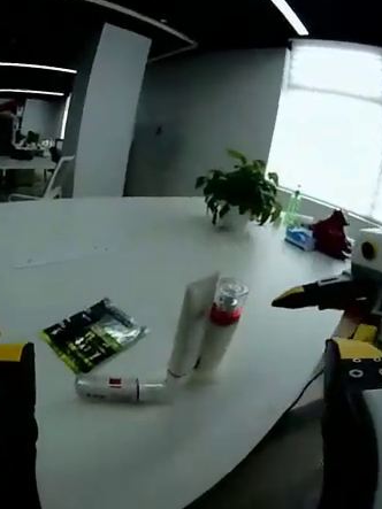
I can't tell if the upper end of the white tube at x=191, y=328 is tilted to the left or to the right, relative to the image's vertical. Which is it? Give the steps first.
Ends: upper x=204, y=270; lower x=176, y=385
Result: right
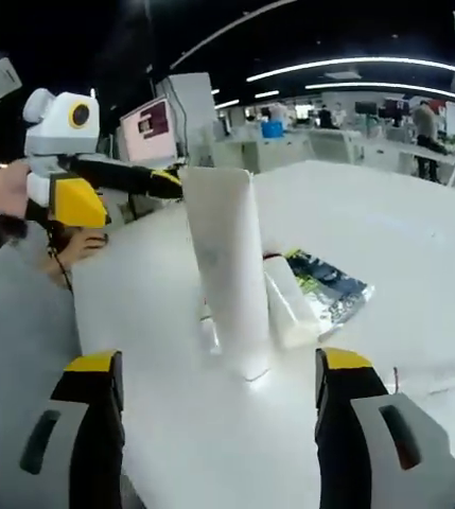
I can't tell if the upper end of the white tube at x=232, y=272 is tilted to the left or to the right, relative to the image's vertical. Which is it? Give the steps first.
Ends: upper x=213, y=163; lower x=249, y=381
Result: left
